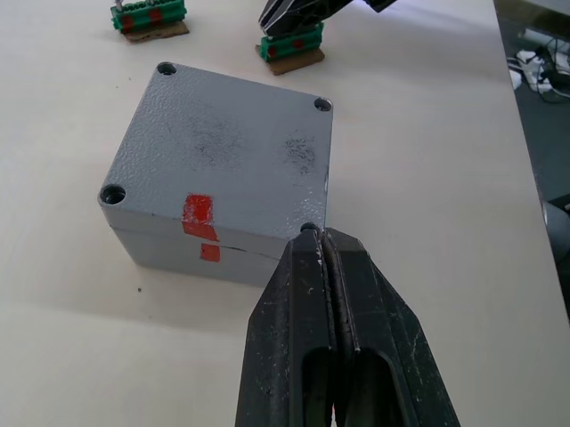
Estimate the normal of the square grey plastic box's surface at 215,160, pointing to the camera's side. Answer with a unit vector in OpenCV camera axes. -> (0.19, -0.48, -0.86)
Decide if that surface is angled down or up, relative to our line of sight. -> Up
